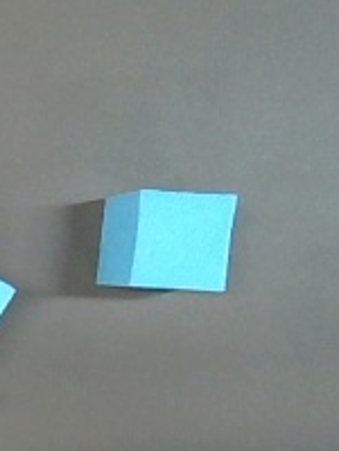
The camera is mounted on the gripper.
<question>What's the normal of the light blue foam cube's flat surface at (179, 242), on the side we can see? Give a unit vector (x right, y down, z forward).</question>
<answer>(0.36, -0.04, -0.93)</answer>
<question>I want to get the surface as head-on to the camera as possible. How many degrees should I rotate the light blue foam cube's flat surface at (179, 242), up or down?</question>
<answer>Turn it 1 degree down</answer>
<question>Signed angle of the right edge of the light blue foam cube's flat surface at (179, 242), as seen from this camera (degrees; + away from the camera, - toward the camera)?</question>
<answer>21</answer>
